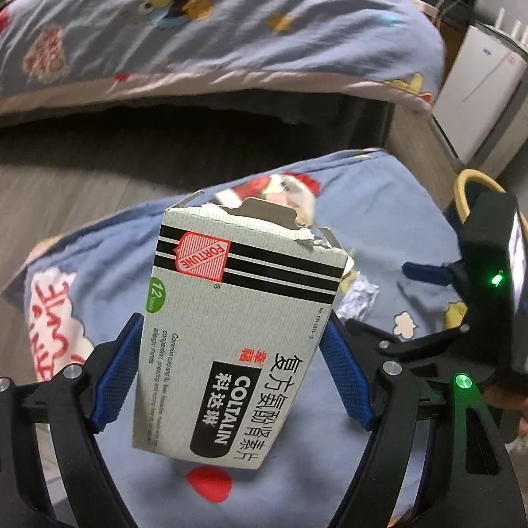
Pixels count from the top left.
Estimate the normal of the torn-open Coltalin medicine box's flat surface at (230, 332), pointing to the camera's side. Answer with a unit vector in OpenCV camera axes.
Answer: (0.15, 0.16, -0.98)
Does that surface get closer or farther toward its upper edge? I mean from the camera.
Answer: closer
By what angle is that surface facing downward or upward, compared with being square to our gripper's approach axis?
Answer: 10° upward
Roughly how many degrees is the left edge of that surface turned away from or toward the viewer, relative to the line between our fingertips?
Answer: 2° toward the viewer
